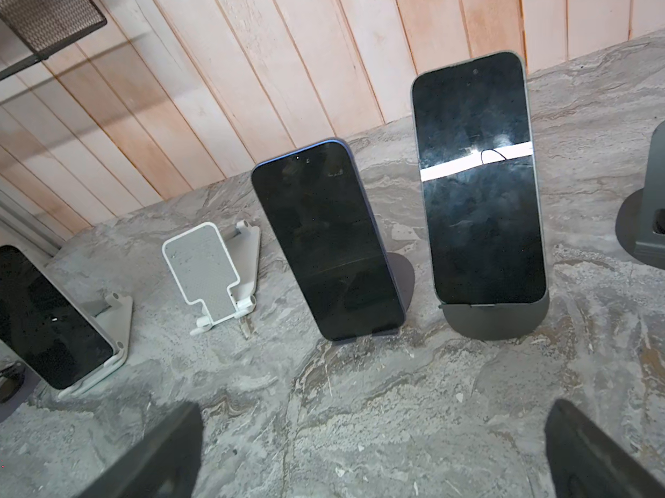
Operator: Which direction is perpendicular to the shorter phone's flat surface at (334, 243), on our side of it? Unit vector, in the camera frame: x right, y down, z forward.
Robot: (-0.17, 0.50, -0.85)
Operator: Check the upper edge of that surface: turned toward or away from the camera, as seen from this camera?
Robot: Toward
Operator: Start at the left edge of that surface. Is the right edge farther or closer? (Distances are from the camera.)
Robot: Closer
